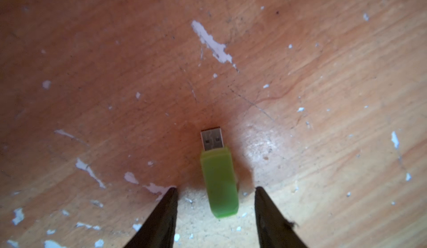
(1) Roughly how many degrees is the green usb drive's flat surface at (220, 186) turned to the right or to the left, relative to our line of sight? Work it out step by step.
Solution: Normal (right, down, forward): x=0.00, y=0.19, z=-0.98
Result: right by 3°
